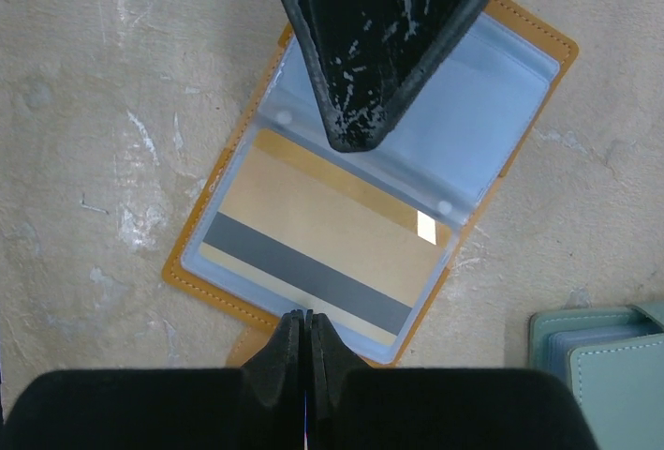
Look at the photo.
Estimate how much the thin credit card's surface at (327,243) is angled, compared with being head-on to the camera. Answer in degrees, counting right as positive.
7
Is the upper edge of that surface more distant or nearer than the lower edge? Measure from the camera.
nearer
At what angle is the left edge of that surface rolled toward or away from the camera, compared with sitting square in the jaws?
4° toward
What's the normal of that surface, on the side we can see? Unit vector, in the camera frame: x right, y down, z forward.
[0.13, 0.11, -0.99]
